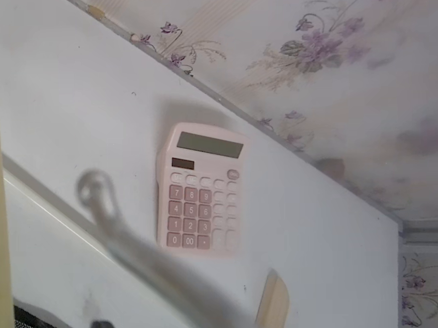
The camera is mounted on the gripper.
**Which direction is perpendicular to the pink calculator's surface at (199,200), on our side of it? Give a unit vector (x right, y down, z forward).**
x=0.72, y=-0.07, z=-0.69

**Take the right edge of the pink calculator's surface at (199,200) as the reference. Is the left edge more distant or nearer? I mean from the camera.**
nearer

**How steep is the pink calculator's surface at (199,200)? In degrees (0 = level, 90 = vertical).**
7 deg

